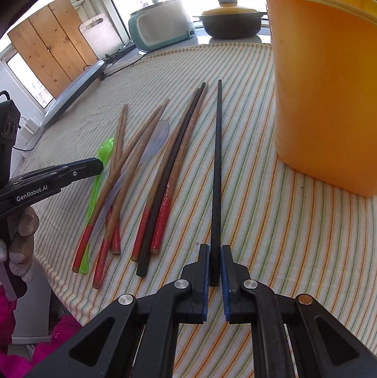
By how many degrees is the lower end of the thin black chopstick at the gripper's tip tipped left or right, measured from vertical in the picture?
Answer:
Left by 2 degrees
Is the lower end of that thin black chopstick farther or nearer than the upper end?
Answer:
Nearer
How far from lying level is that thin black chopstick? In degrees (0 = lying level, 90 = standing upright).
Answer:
1 degree
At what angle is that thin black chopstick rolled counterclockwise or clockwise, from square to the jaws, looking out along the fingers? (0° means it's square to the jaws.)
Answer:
Clockwise by 3 degrees
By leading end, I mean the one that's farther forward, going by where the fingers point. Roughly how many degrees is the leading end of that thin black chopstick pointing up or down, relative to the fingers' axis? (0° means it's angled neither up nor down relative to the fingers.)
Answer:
Up by 52 degrees
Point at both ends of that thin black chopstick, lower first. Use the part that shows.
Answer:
[213, 286] and [219, 80]
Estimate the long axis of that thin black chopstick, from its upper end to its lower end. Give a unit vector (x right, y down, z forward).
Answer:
(-0.09, 0.89, -0.44)
